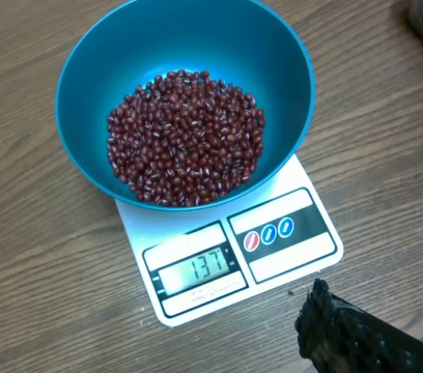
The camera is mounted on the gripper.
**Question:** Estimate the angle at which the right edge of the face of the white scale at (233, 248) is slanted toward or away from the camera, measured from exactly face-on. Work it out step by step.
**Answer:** Normal (right, down, forward): (0.06, -0.23, -0.97)
Result: 7° away

